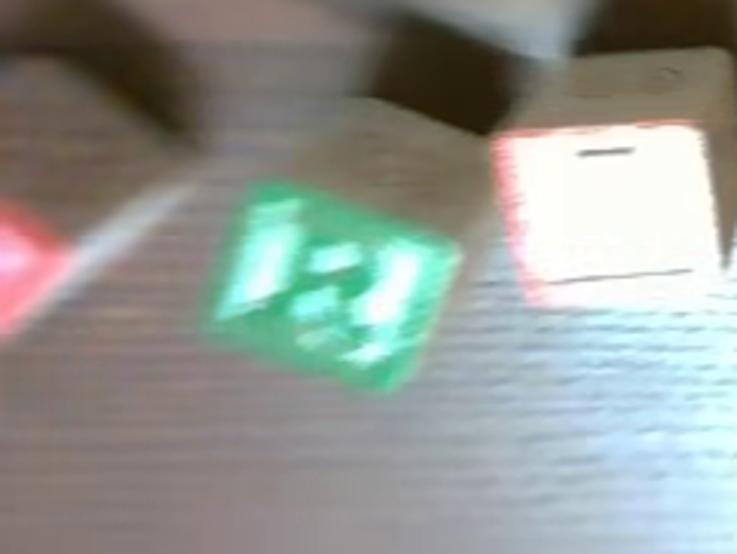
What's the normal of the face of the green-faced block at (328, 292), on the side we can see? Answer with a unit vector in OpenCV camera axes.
(-0.39, 0.51, -0.77)
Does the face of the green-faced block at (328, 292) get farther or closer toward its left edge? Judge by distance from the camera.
Farther
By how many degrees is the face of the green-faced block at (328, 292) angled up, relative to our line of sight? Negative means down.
-34
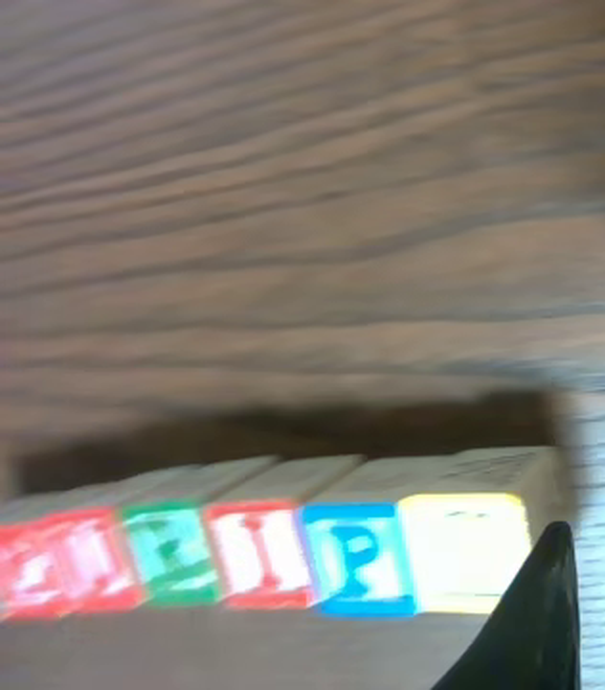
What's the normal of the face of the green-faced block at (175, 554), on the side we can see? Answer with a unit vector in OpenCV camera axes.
(-0.63, 0.21, -0.75)
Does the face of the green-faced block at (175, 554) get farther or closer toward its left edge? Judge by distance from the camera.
Farther
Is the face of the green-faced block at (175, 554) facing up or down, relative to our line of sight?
Down
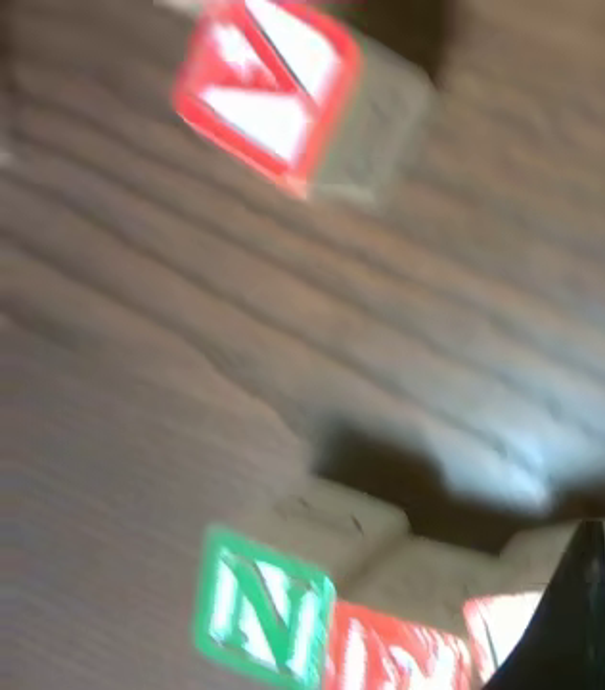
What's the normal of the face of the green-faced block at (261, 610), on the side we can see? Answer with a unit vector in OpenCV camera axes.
(-0.60, 0.11, -0.79)
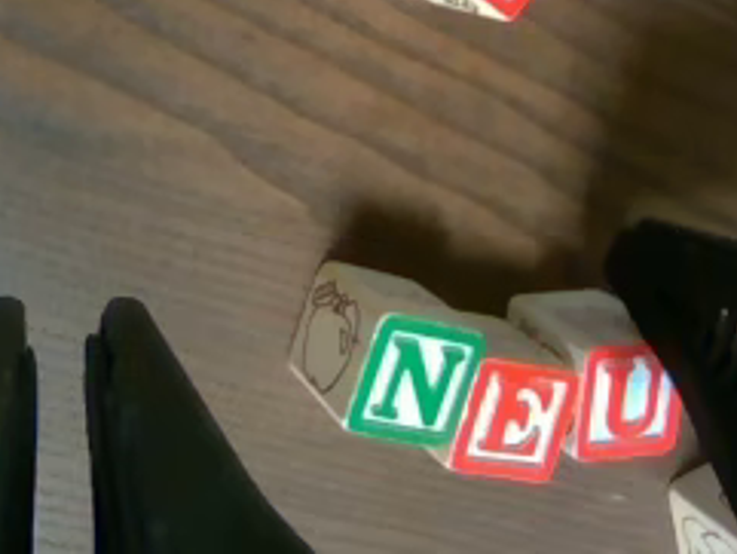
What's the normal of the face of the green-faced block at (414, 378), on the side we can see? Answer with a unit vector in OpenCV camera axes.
(0.50, 0.36, -0.79)
